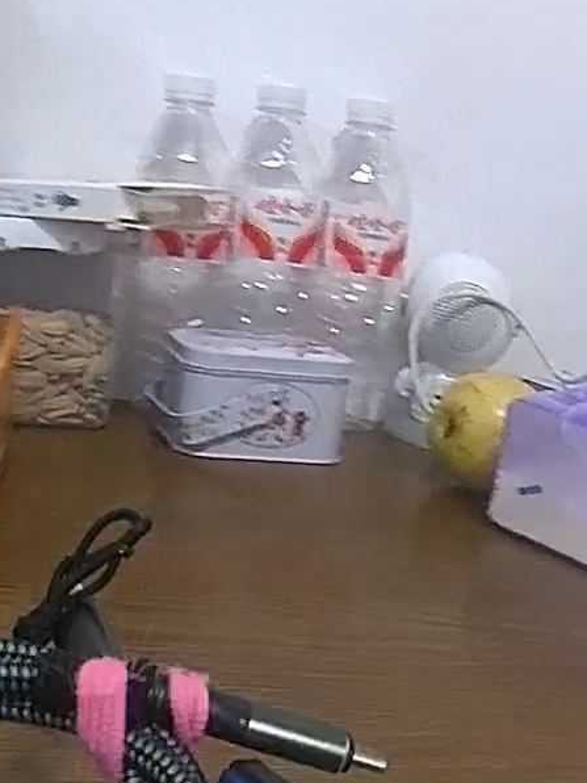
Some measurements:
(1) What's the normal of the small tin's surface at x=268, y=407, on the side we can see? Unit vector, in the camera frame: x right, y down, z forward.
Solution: [0.36, 0.17, -0.92]
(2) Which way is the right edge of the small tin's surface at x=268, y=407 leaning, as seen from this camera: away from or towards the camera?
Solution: away from the camera
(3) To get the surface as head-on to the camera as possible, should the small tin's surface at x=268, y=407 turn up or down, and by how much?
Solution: turn it up by 11 degrees
